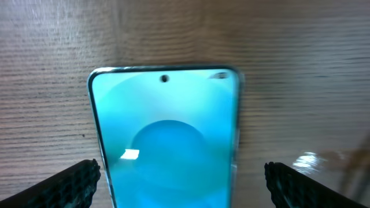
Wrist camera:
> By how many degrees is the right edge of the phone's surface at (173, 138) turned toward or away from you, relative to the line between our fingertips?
4° away from me
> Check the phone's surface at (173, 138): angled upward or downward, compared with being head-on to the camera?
downward
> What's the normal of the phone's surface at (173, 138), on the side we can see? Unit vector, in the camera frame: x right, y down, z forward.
x=0.06, y=0.30, z=-0.95
